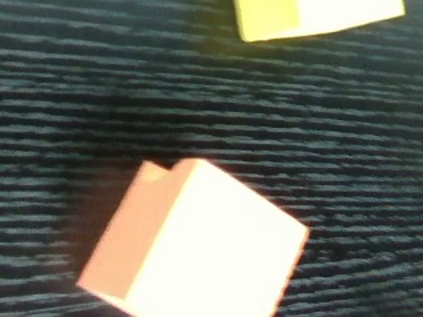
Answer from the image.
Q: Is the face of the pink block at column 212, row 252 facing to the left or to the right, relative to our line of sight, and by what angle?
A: Right by 28°.
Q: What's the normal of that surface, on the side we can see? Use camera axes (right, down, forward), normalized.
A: x=0.47, y=-0.01, z=-0.88
